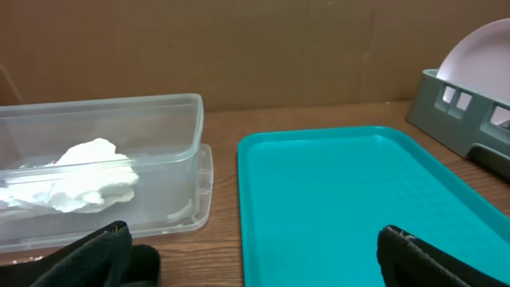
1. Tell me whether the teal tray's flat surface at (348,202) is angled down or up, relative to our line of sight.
up
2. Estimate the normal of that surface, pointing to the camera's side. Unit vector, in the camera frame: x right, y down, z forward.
(-0.02, -0.86, -0.51)
